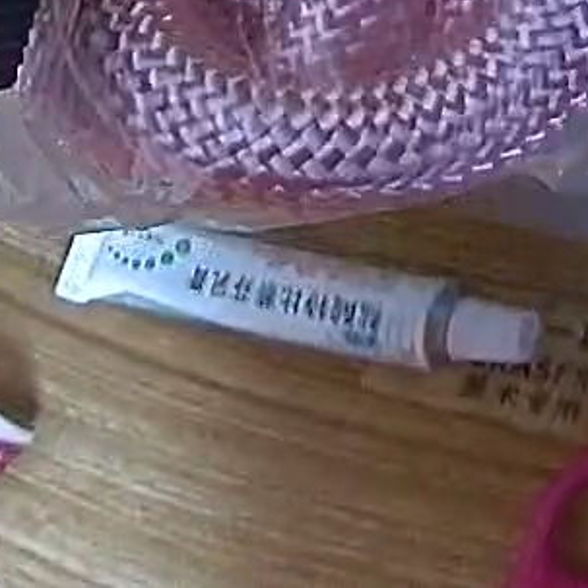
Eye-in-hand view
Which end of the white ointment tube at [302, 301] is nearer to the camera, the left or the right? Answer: Right.
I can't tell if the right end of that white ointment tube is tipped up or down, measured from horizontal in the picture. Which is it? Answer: Down.
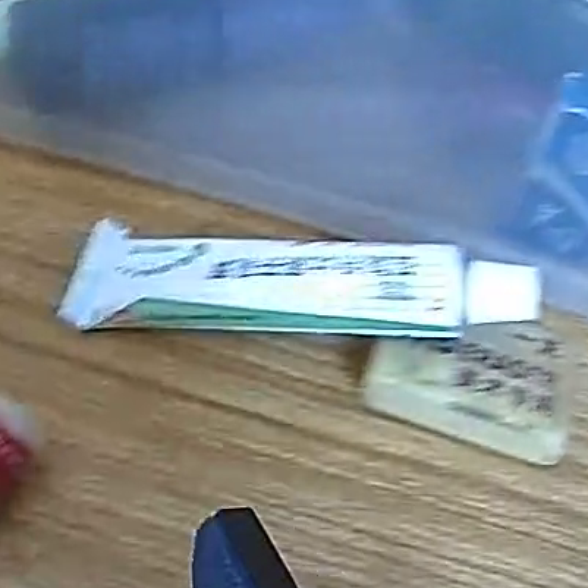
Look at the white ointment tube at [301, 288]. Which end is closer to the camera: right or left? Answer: Right.
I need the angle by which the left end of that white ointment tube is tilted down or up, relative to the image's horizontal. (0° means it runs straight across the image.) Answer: Up by 2 deg.
